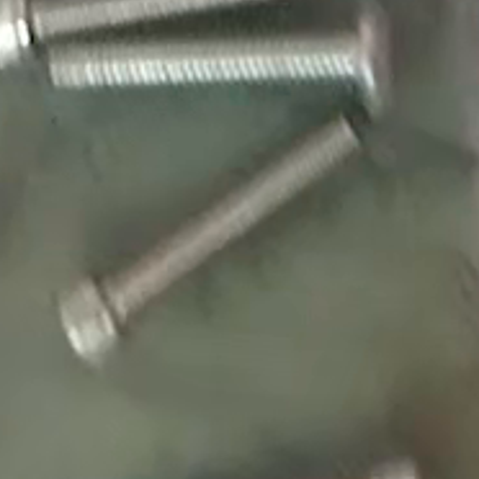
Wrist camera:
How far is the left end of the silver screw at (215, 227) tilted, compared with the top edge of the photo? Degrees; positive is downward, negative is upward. 35
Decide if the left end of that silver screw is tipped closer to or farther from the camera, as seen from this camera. farther
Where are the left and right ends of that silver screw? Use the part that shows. (64, 335) and (364, 121)
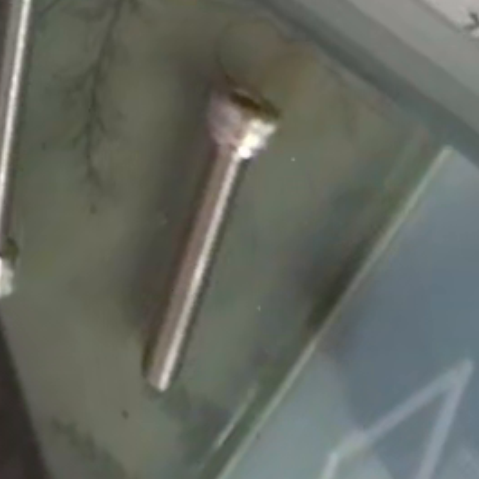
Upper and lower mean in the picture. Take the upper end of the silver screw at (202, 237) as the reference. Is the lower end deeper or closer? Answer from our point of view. deeper
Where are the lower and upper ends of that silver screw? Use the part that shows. (154, 390) and (247, 94)
